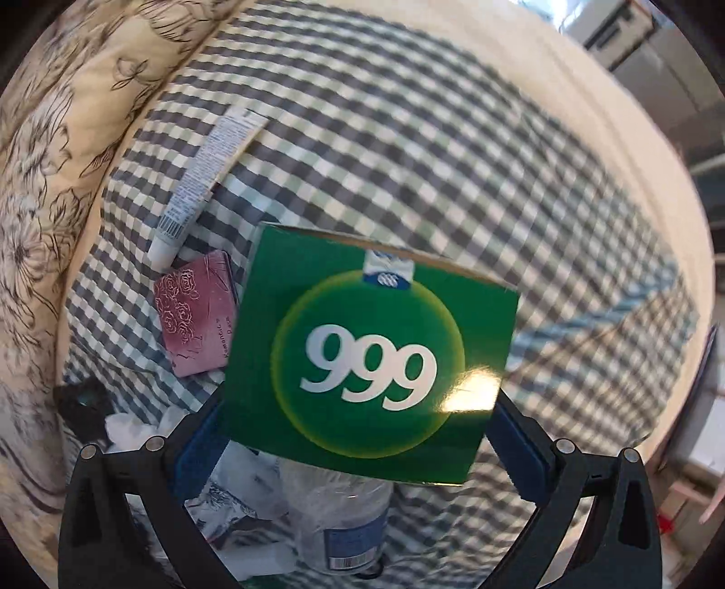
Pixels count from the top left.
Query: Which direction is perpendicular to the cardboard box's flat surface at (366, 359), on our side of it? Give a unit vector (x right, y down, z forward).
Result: [-0.01, -0.06, -1.00]
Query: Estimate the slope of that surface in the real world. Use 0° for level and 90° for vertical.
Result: 6°
